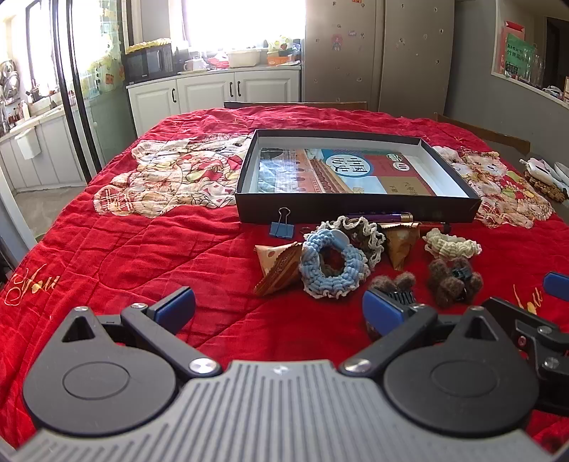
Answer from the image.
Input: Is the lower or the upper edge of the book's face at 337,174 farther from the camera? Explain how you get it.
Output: Normal (right, down, forward): (0.00, -0.74, -0.67)
Result: Upper.
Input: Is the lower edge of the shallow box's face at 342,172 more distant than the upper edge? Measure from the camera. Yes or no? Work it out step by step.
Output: Normal (right, down, forward): (-0.01, -0.73, -0.68)
Result: No.
